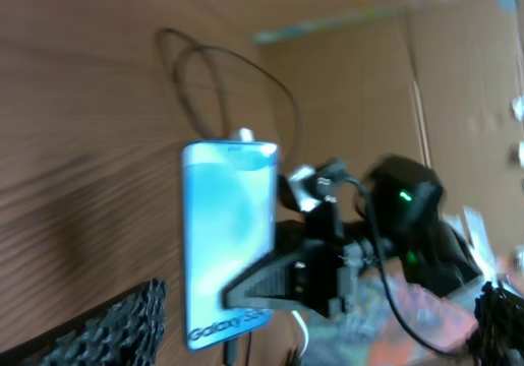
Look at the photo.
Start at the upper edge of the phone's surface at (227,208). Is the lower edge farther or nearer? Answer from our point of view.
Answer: Farther
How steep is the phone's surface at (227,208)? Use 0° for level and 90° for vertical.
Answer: 45 deg
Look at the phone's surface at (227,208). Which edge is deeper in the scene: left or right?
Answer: Right
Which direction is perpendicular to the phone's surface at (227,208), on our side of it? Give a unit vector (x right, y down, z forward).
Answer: x=0.52, y=0.18, z=-0.83
